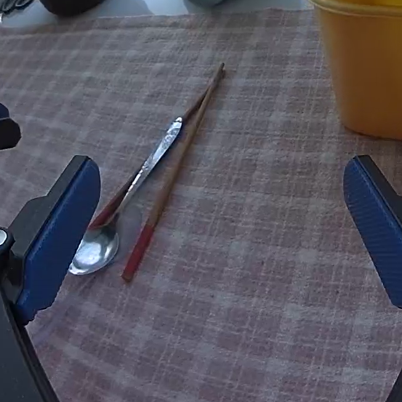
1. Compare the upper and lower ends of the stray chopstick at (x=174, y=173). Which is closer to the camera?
The lower end
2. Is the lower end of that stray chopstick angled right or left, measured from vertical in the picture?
Left
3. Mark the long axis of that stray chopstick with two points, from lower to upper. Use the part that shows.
(x=125, y=281) and (x=222, y=63)
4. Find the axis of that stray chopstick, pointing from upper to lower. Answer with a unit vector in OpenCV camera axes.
x=-0.34, y=0.88, z=-0.32
